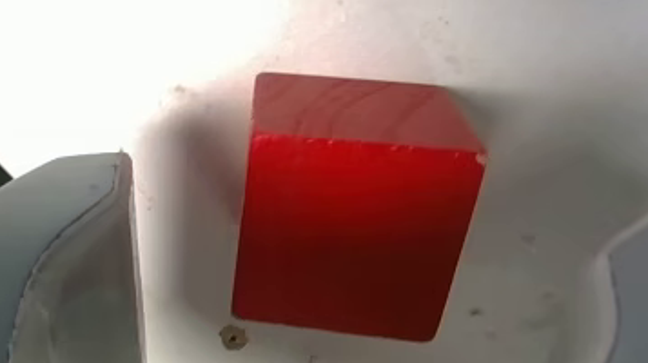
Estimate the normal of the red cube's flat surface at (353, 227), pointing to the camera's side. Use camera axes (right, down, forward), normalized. x=0.06, y=0.38, z=-0.92
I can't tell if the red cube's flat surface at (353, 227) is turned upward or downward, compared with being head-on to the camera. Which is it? Down.
